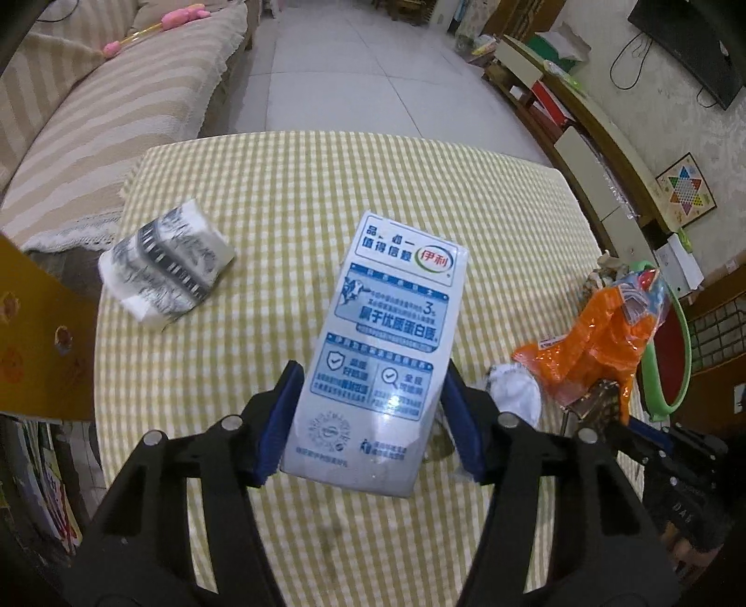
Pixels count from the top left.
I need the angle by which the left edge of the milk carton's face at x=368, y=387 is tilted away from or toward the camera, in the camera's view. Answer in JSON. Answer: {"direction": "toward", "degrees": 7}
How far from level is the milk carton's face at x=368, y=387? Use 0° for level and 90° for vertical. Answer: 5 degrees
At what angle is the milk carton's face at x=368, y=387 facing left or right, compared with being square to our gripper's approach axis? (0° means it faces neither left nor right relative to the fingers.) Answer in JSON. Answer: {"direction": "right", "degrees": 9}
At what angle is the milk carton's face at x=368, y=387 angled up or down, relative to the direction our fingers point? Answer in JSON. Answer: {"direction": "up", "degrees": 36}
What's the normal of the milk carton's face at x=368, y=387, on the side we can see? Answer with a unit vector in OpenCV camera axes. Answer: [0.14, -0.32, -0.94]
